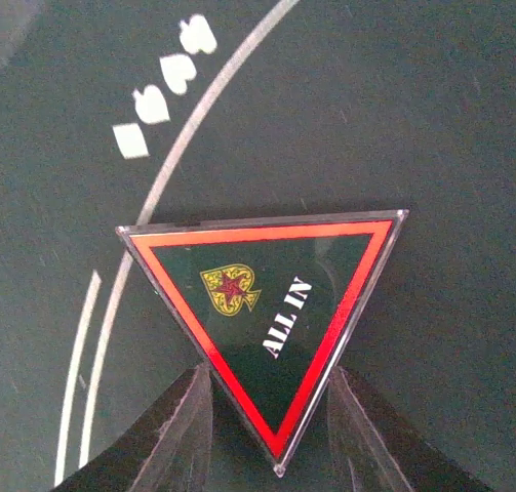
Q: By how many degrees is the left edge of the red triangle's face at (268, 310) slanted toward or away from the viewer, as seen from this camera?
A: 2° toward
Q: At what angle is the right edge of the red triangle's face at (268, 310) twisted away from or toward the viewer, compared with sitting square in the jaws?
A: 2° away
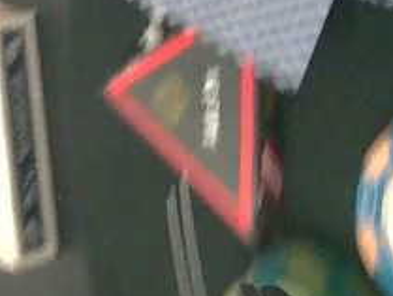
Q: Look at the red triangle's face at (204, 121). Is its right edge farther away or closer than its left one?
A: Closer
